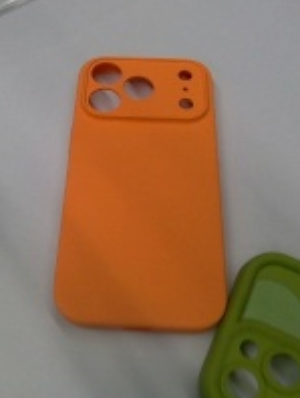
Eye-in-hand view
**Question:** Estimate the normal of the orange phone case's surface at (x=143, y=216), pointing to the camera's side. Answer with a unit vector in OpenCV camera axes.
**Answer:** x=0.04, y=-0.46, z=-0.89

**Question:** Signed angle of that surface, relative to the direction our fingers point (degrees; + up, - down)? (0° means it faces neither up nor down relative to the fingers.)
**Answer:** 45

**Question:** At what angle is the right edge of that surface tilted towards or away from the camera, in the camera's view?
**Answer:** away from the camera by 2°

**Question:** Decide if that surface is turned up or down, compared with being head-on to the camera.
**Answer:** up

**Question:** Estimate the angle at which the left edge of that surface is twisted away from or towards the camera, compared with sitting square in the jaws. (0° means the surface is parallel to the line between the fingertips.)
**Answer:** away from the camera by 4°

